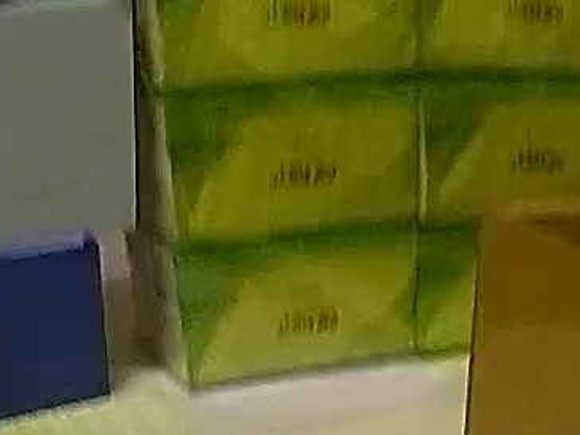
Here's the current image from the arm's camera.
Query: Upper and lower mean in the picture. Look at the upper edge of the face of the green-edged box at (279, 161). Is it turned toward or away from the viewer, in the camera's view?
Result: Toward
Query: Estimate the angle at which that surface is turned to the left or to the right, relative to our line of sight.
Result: Right by 23 degrees
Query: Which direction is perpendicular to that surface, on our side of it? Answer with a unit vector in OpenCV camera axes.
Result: [0.39, 0.20, -0.90]
